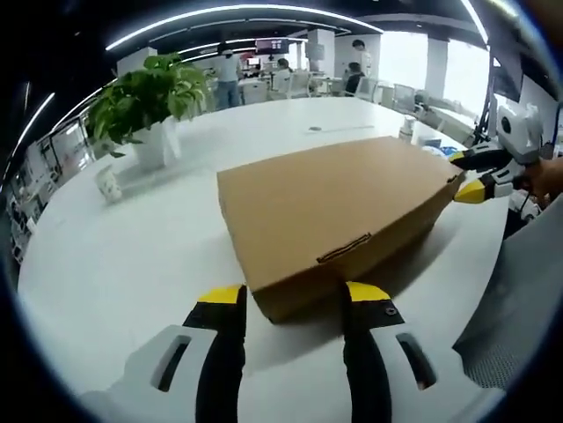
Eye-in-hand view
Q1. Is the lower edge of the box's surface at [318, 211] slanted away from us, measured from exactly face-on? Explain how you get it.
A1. Normal (right, down, forward): (-0.08, -0.74, -0.67)
Result: nope

